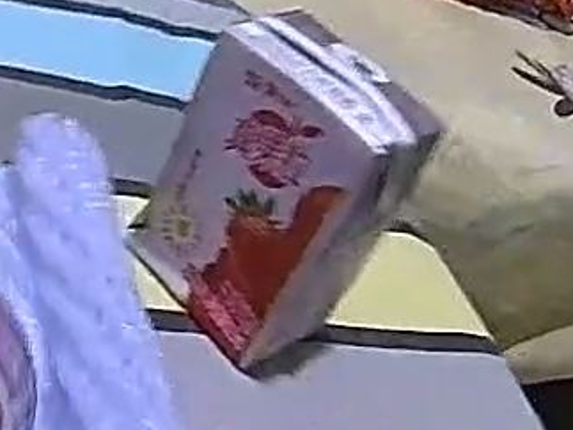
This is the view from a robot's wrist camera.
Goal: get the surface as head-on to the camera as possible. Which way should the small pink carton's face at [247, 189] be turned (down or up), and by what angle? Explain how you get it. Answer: Normal (right, down, forward): x=-0.58, y=0.21, z=-0.79
Result: turn it up by 14 degrees
